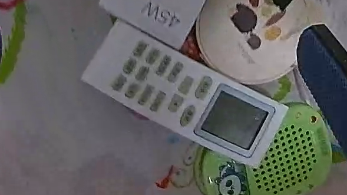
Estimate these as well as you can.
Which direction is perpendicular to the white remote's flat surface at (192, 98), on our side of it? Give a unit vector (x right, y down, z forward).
x=0.09, y=0.03, z=-1.00

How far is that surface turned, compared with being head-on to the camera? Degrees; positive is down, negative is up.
2

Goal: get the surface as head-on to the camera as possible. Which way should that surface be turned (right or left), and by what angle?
turn it left by 8 deg

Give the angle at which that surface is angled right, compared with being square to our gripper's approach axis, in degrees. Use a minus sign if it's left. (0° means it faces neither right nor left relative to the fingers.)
1

